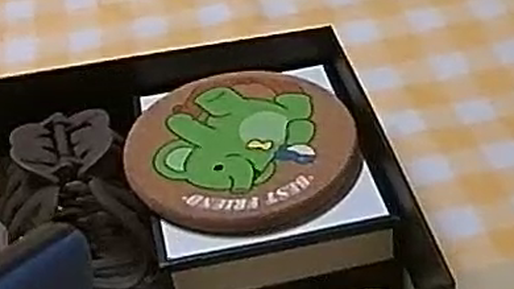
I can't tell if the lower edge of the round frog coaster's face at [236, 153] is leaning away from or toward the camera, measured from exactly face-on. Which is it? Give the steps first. Normal (right, down, forward): (-0.11, -0.77, -0.63)
Result: toward
